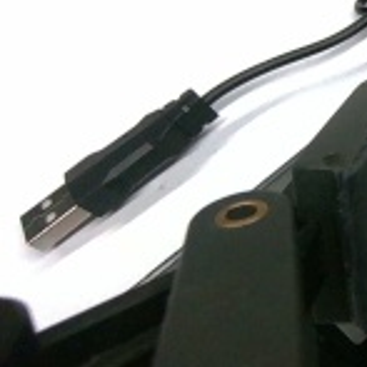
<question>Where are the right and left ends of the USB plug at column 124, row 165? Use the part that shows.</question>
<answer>column 203, row 101 and column 27, row 242</answer>
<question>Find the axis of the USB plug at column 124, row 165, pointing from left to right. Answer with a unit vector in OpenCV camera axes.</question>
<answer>x=0.71, y=-0.70, z=-0.08</answer>
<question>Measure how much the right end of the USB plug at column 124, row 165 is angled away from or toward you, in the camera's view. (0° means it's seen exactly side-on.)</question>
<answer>toward by 7°</answer>
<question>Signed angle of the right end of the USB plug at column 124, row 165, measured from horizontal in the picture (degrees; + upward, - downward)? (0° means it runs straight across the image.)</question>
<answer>39</answer>
